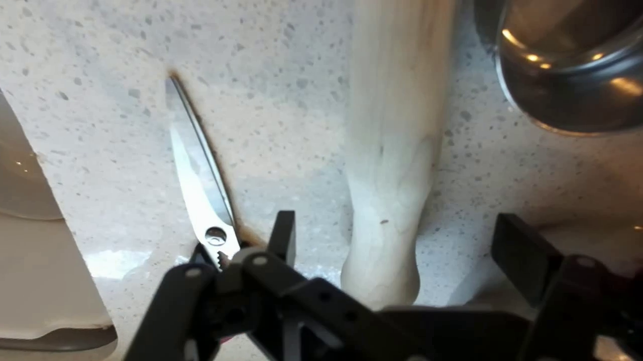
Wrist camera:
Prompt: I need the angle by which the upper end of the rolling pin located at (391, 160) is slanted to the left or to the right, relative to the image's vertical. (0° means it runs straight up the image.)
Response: To the right by 6°.

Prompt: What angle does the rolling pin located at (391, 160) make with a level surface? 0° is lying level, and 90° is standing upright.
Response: 2°.

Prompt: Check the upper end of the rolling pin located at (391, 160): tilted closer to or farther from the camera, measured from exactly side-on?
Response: Closer to the camera.

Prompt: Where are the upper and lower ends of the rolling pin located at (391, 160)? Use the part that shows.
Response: (407, 0) and (377, 310)

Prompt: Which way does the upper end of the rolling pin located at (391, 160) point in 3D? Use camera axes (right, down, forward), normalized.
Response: [-0.03, -0.79, -0.61]

